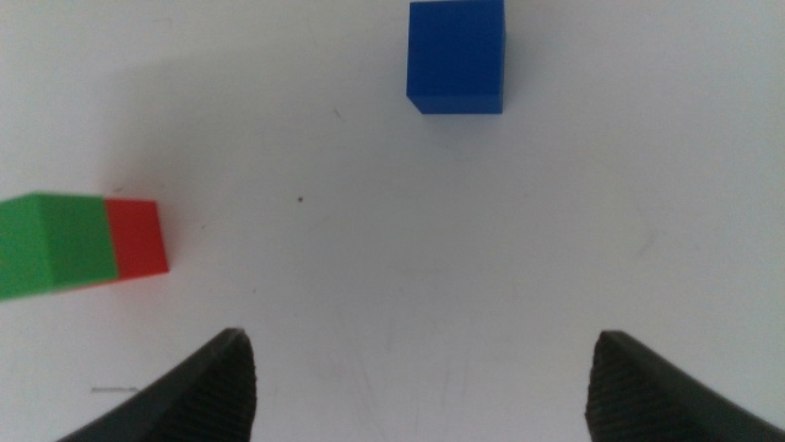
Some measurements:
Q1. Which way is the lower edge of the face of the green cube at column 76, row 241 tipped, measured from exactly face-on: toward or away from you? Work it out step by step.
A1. Normal (right, down, forward): x=0.98, y=-0.17, z=-0.13
Result: Toward me

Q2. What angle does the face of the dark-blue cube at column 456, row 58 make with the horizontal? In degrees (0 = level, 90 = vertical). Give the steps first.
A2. Normal (right, down, forward): x=-0.20, y=-0.03, z=-0.98
Up: x=-0.22, y=-0.01, z=-0.98
Result: 1 degree

